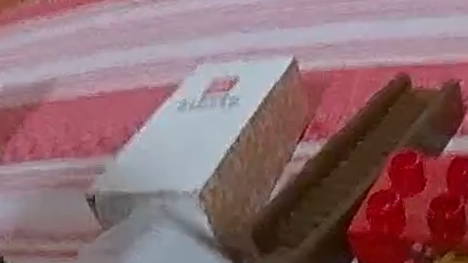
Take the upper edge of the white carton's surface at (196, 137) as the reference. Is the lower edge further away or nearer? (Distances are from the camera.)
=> Nearer
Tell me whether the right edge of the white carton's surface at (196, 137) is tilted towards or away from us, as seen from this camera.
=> Towards
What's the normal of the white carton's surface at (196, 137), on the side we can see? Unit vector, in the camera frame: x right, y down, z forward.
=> (-0.29, -0.82, -0.50)
